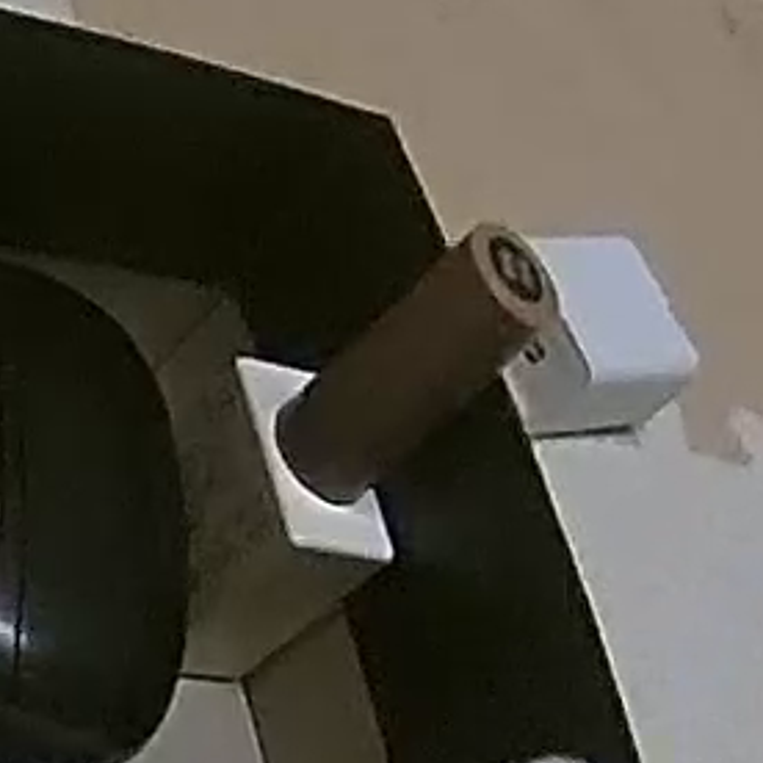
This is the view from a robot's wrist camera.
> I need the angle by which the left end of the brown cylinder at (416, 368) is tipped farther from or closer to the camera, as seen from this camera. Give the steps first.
Ends: left (295, 481); right (535, 253)
Axis, right to left (right, down, forward): (-0.62, 0.55, 0.56)
Result: 33 deg farther
